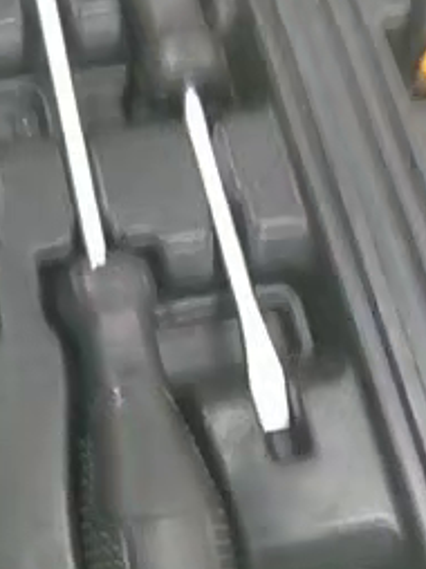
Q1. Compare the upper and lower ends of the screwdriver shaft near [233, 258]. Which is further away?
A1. The upper end.

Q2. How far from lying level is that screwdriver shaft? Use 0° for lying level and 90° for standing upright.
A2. 0 degrees.

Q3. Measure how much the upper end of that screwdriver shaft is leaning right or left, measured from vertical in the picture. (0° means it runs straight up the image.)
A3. 16 degrees left.

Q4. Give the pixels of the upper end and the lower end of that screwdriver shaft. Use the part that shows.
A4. [185, 86] and [281, 430]

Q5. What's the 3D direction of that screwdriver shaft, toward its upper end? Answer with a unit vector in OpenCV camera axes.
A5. (-0.24, -0.92, 0.31)

